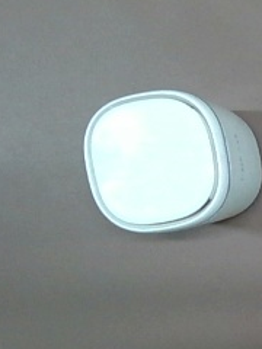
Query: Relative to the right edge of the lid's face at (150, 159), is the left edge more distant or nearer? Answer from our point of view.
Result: more distant
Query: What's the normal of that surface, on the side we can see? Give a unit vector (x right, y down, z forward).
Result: (-0.53, 0.02, -0.85)
